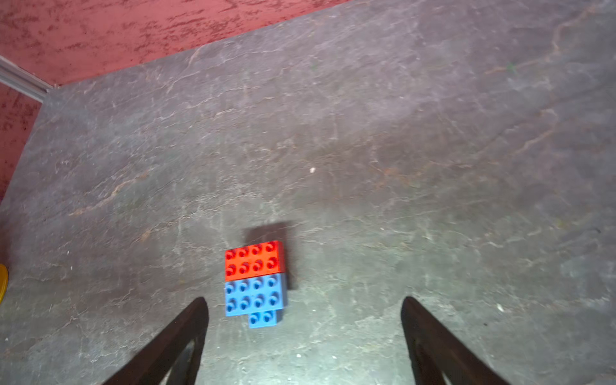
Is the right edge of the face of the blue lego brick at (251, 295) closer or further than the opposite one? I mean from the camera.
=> Closer.
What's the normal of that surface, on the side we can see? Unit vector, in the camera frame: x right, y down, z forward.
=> x=-0.23, y=-0.28, z=-0.93
